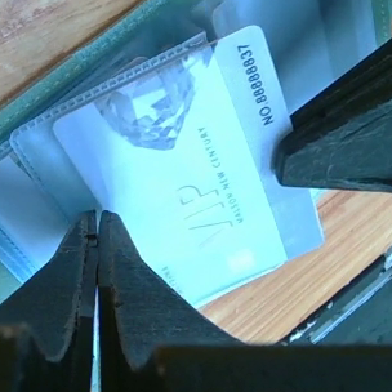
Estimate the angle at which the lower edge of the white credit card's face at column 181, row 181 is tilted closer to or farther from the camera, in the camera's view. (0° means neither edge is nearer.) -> Farther from the camera by 35°.
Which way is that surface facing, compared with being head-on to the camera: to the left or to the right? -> To the right.
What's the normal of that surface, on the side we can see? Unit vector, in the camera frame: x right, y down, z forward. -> (0.33, 0.56, -0.76)
